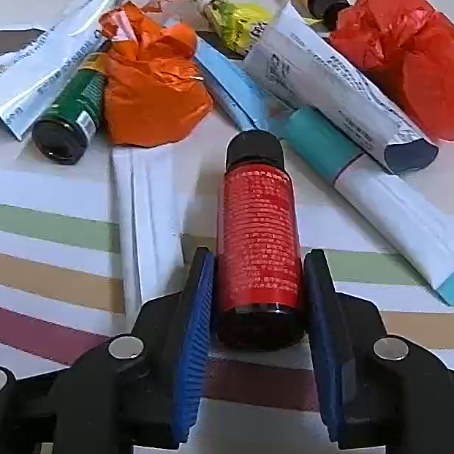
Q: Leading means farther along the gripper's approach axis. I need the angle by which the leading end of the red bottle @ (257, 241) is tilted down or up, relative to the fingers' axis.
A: 25 degrees up
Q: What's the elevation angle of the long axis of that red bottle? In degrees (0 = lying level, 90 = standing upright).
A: 3 degrees
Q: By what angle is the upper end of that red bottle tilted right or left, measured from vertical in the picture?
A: 4 degrees left
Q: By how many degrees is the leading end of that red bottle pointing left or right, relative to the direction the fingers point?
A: 4 degrees left
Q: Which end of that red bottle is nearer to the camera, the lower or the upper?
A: lower
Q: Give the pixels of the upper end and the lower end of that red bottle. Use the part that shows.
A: (249, 130) and (266, 351)
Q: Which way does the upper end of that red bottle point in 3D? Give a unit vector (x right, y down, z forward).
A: x=-0.01, y=-0.76, z=0.65
